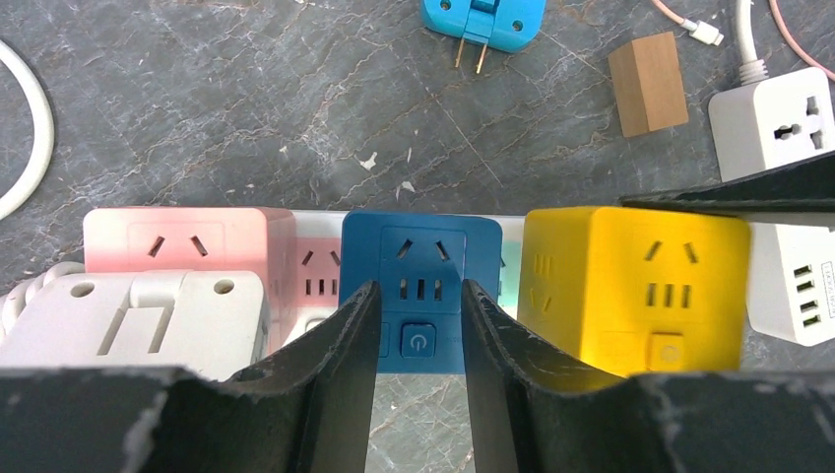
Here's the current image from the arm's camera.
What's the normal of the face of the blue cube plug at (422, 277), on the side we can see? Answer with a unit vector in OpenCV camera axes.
(0.12, 0.05, -0.99)
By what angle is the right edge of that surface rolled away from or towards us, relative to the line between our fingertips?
8° away
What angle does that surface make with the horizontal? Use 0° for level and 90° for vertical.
2°
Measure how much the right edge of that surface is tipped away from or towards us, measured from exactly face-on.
8° away
